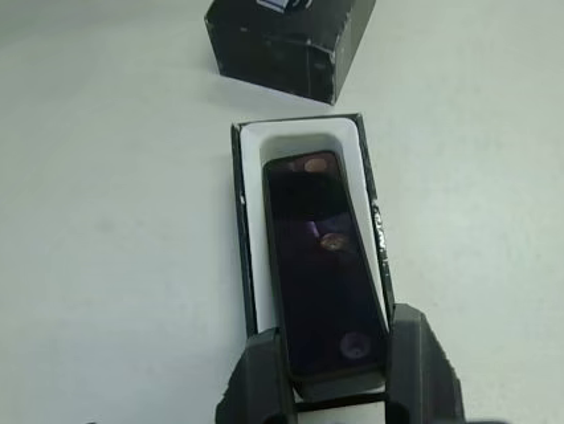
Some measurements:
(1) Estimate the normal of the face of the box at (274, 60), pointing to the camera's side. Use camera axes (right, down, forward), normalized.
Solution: [-0.35, 0.78, -0.51]
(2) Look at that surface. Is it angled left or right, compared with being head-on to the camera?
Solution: left
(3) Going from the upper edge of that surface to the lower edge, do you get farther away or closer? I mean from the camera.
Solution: farther away
